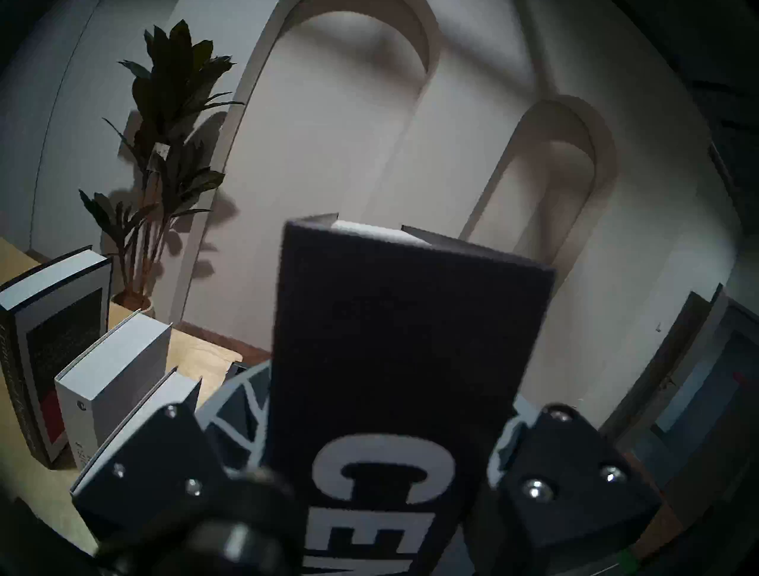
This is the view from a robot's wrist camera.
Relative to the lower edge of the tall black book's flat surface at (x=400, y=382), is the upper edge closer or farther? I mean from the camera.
Closer
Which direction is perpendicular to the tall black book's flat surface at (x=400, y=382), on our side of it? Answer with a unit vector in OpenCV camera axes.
(0.05, 0.16, -0.99)
